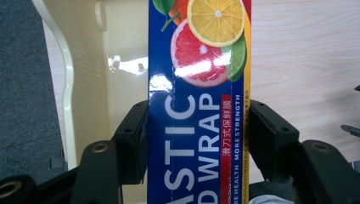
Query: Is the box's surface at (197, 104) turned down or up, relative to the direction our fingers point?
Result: up
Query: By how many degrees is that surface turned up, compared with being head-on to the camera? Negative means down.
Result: 0
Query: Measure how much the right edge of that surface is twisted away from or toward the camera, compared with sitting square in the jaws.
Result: 4° away
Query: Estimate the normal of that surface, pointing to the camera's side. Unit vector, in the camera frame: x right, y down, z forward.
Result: x=0.06, y=0.00, z=-1.00
